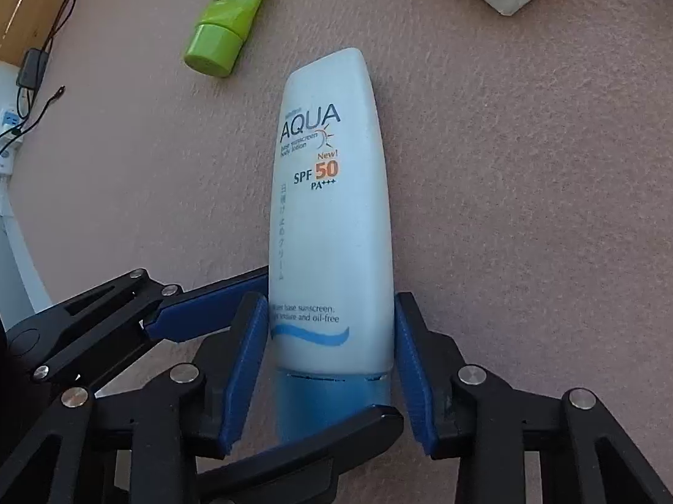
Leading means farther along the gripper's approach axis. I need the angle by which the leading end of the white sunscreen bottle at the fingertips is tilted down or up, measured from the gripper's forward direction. up by 61 deg
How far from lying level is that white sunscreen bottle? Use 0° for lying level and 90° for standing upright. 4 deg
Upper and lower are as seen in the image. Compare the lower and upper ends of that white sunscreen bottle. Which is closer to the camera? lower
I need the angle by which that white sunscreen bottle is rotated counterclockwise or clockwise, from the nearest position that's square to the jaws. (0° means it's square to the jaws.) counterclockwise by 2 deg
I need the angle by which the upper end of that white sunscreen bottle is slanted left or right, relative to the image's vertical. left by 2 deg
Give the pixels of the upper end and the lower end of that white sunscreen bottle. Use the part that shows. (325, 47) and (335, 441)
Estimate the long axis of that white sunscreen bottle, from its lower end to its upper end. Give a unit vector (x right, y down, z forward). [-0.03, -0.99, 0.13]
